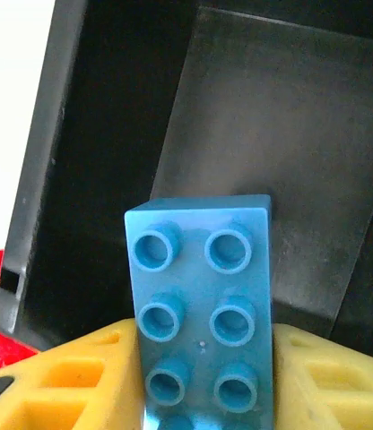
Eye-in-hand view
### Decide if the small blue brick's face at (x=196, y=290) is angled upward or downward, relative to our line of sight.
down

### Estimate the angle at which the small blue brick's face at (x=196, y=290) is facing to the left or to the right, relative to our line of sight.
12° left

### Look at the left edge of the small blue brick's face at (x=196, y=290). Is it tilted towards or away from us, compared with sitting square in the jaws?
away

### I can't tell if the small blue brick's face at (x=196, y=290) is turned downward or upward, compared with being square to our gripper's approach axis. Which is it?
up

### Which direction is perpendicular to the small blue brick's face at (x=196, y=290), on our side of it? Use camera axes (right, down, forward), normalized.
(-0.22, 0.15, -0.96)

